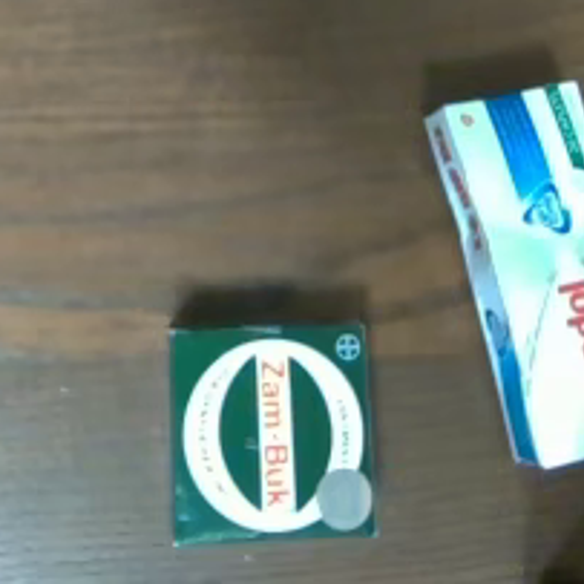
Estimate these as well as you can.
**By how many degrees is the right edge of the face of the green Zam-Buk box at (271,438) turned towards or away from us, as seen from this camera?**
away by 9 degrees

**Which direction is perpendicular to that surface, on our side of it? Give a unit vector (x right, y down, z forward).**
(0.18, -0.05, -0.98)

